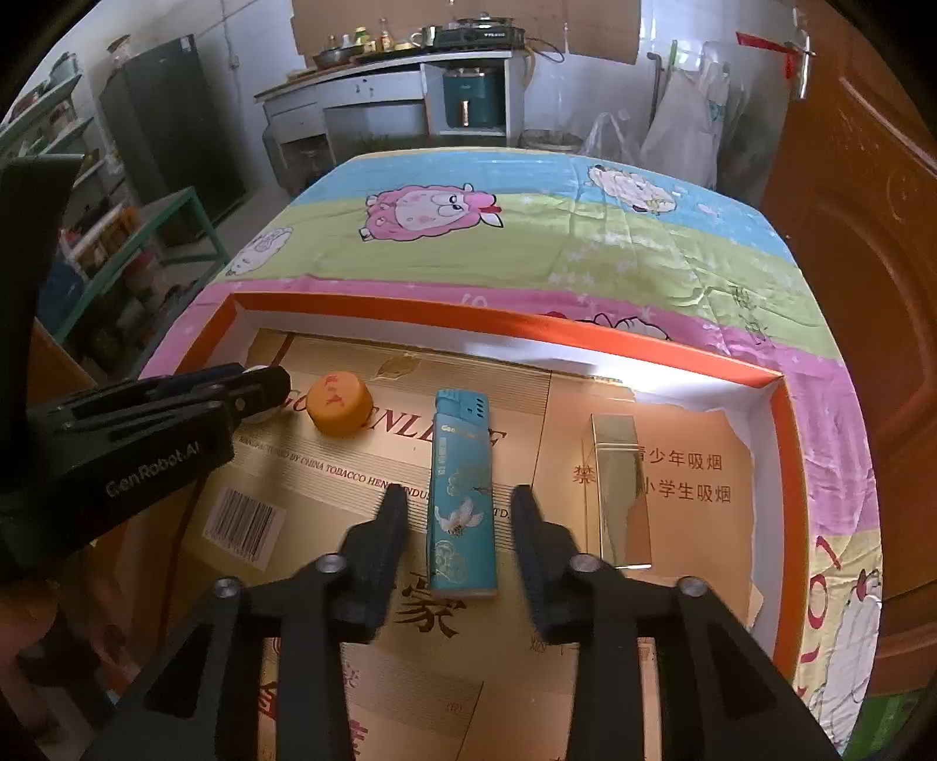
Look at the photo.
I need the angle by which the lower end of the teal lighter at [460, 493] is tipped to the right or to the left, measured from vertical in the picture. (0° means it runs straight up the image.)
0 degrees
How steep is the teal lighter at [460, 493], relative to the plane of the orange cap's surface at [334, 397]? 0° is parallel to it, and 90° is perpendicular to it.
5 degrees
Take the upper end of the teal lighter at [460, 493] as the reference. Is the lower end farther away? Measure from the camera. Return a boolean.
False
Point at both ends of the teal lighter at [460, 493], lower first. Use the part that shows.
[459, 597] and [461, 388]
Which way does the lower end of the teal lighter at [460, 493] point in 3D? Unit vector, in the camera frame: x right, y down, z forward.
[0.01, 0.76, -0.65]
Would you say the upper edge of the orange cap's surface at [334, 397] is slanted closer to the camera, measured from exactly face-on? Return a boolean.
False
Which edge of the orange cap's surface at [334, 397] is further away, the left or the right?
The left edge
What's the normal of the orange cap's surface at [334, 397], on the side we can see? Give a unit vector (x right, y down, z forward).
[-0.07, -0.58, -0.81]
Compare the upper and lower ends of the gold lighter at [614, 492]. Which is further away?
The upper end
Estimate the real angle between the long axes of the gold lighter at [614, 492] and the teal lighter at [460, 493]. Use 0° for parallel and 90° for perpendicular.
3 degrees
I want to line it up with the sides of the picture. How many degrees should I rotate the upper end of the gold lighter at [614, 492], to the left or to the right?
Turn it 8 degrees to the right
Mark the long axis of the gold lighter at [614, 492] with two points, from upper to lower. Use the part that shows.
[601, 412] and [623, 572]
